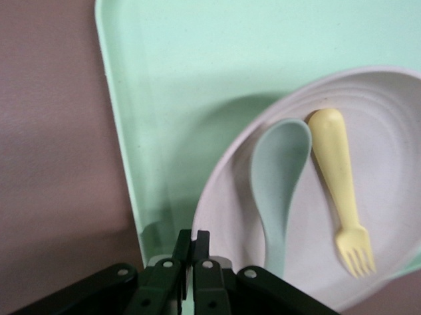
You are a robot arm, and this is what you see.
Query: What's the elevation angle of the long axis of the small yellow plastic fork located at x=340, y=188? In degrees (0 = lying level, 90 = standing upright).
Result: 5°
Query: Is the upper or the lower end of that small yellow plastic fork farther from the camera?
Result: Lower
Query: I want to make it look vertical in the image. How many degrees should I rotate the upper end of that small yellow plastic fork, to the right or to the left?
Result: Turn it right by 13°
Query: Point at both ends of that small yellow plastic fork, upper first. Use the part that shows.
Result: x=321, y=109 and x=361, y=276
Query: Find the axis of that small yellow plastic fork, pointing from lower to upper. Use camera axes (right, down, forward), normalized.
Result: x=-0.38, y=-0.85, z=-0.36
